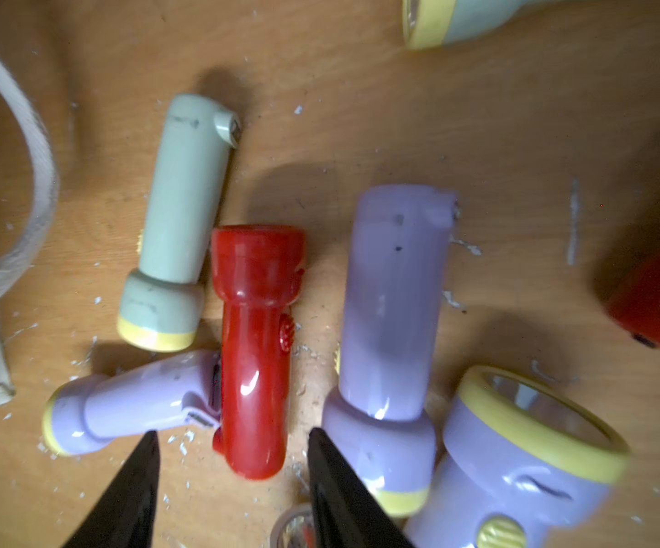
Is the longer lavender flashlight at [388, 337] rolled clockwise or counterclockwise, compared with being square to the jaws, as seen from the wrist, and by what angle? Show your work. Ends: upper [402, 184]; lower [372, 507]
Axis, lower to upper (right, down, forward): (0.08, -1.00, -0.06)
Fingers: (-0.29, -0.45, 0.85)
Result: Clockwise by 3 deg.
